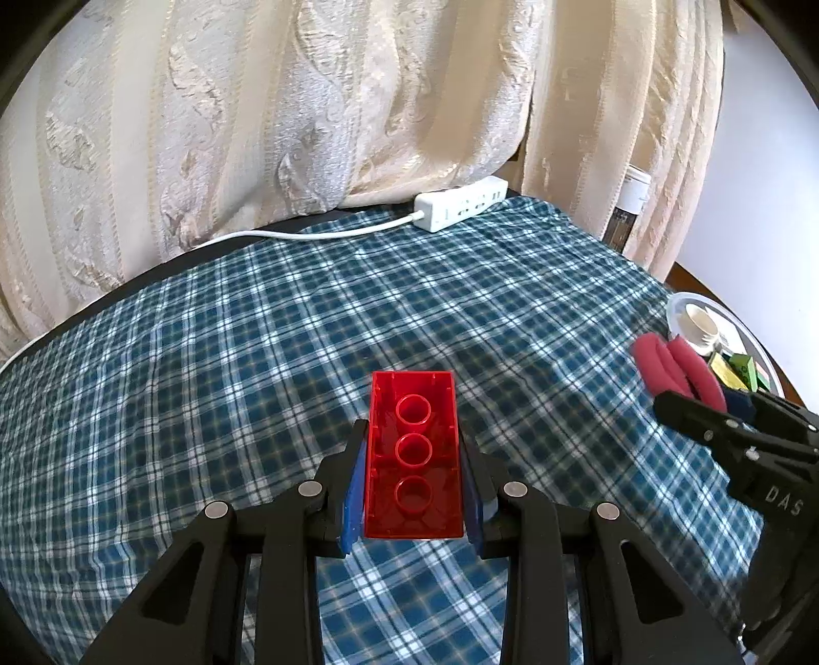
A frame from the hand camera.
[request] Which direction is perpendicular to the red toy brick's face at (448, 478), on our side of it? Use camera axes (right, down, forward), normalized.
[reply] x=-0.01, y=-0.59, z=-0.81
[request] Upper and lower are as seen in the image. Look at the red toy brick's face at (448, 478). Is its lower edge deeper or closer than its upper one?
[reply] Closer
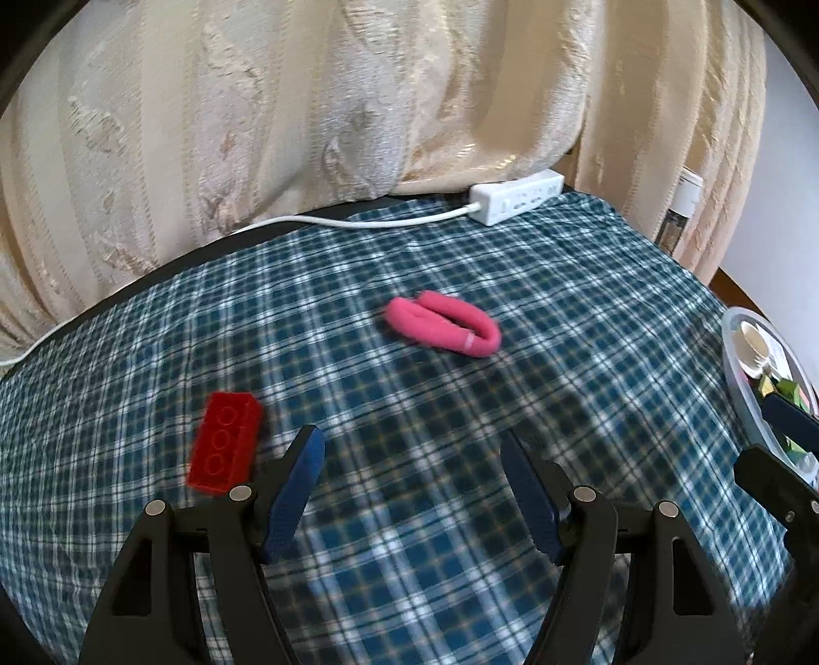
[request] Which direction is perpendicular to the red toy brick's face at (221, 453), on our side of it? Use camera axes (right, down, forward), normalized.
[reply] x=0.05, y=-0.67, z=-0.74
